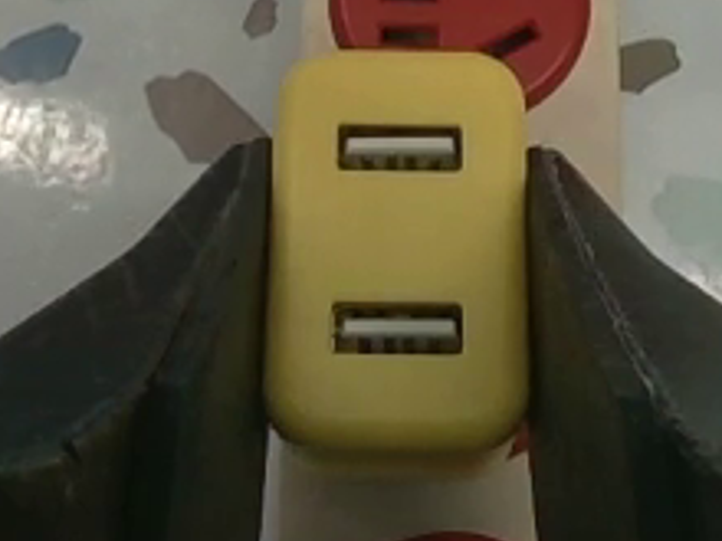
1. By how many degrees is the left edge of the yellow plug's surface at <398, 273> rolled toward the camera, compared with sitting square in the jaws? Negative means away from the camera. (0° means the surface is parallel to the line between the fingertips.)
2
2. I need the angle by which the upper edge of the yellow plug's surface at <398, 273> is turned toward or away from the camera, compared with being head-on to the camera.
7 degrees away
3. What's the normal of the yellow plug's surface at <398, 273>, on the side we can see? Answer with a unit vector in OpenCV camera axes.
(-0.01, -0.13, -0.99)
